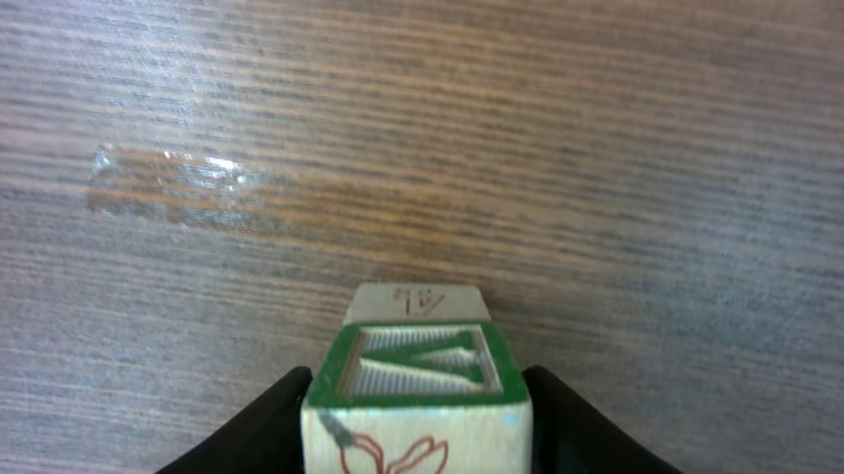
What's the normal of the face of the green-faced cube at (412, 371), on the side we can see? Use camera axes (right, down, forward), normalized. (0.00, -0.96, -0.29)
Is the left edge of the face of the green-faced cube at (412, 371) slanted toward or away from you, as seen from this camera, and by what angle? away by 1°
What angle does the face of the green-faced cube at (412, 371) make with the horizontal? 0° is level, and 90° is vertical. 83°
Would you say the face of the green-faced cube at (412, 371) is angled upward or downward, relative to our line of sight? up
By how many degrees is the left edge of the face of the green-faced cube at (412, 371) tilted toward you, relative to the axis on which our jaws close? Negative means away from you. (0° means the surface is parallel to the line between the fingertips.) -1
